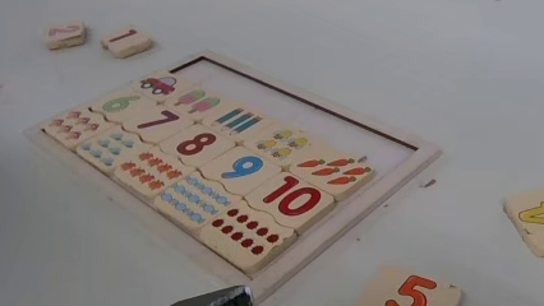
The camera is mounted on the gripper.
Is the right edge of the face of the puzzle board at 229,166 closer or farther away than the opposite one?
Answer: Closer.
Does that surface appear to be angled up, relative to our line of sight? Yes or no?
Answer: Yes.
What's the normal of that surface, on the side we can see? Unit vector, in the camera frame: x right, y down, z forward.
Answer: [-0.16, -0.81, -0.56]
